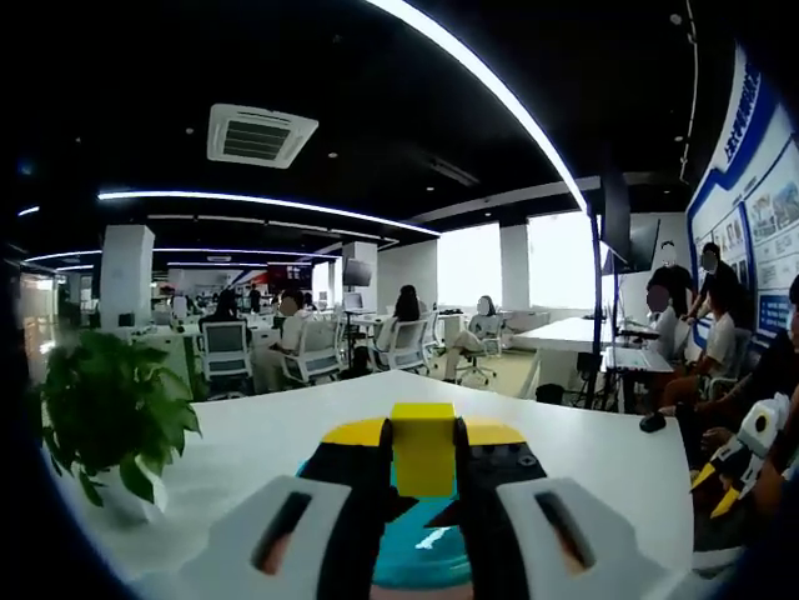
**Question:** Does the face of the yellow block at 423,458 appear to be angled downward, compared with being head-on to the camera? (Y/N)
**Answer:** Y

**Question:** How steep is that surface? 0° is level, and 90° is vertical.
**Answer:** 81°

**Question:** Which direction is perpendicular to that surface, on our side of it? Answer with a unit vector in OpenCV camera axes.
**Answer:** x=-0.08, y=0.17, z=-0.98

